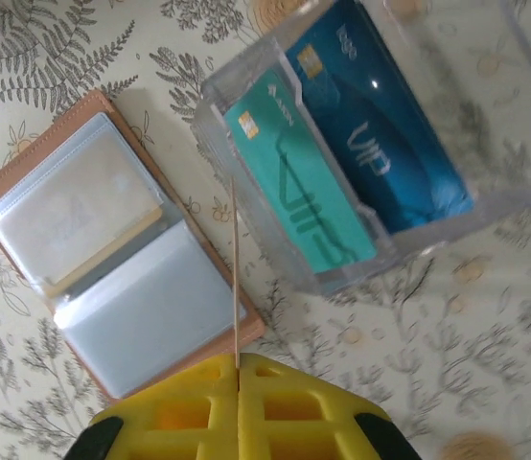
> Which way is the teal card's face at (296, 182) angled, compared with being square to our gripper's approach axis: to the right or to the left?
Left
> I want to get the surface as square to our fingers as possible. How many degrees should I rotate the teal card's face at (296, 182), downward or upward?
Turn it 10 degrees up
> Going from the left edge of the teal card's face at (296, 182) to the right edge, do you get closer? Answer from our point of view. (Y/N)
Y
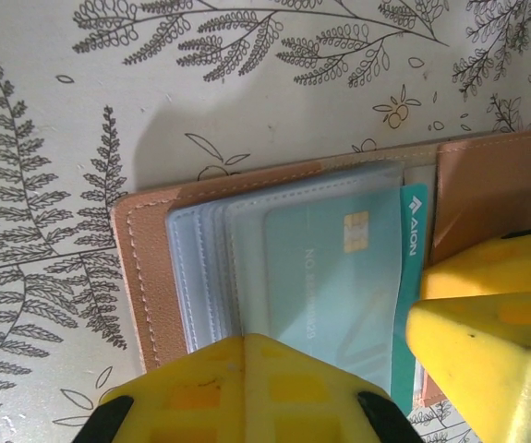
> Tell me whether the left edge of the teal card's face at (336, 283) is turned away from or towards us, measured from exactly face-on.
Towards
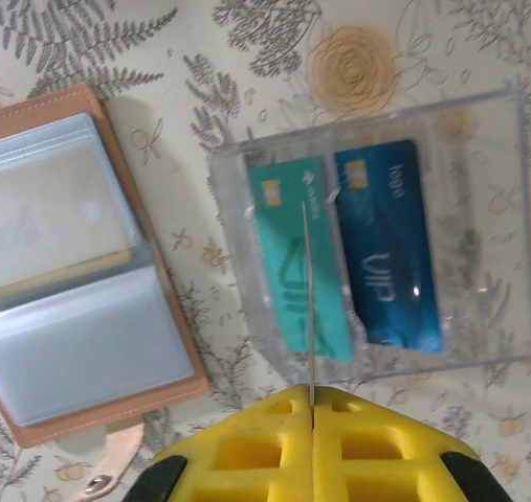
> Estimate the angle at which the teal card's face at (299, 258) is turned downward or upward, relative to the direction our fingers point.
3 degrees up
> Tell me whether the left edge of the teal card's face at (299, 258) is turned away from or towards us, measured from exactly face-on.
Away
